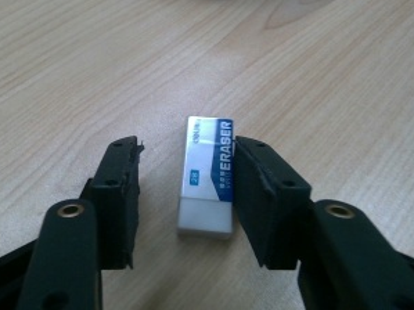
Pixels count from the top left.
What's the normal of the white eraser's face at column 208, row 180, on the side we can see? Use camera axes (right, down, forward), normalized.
x=0.13, y=-0.42, z=-0.90
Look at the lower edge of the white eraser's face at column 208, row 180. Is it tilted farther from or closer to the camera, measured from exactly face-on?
Closer to the camera
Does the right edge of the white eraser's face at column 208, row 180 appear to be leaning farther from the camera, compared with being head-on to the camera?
Yes
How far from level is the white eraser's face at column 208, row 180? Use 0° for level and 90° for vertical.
2 degrees
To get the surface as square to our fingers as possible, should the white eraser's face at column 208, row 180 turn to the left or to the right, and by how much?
Turn it 1 degree to the right
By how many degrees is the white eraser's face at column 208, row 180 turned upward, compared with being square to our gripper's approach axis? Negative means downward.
45
